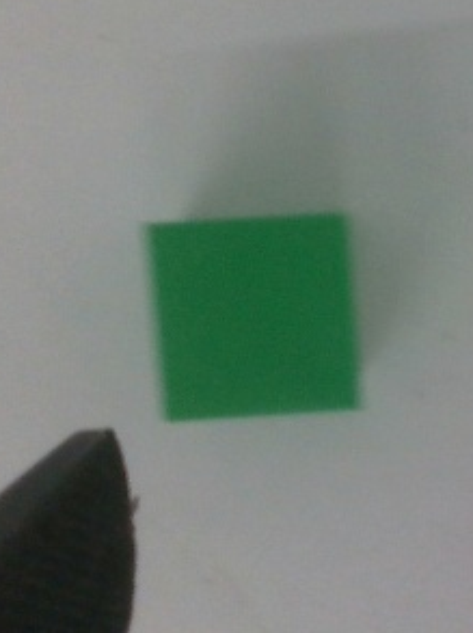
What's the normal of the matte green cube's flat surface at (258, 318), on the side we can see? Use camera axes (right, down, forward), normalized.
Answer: (0.04, 0.04, -1.00)
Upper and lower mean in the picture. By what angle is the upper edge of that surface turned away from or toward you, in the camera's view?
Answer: 2° toward
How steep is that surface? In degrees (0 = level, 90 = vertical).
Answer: 11°
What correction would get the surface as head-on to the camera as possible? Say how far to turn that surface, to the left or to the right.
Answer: turn it 4° left
